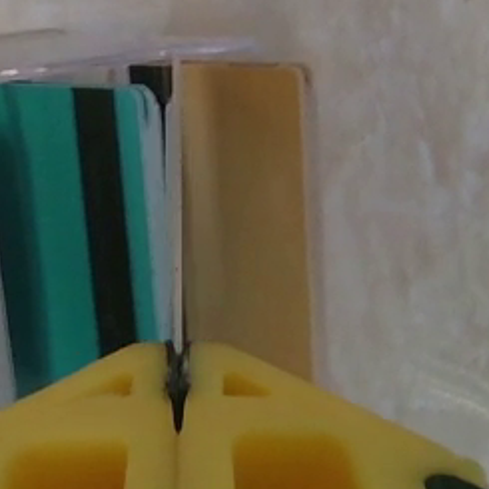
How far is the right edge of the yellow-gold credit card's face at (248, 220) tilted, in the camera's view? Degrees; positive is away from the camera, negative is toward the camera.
-17
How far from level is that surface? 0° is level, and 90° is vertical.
54°.
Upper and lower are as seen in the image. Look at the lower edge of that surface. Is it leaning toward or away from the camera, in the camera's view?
Away.
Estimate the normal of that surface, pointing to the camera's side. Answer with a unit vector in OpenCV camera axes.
[-0.28, 0.34, -0.90]
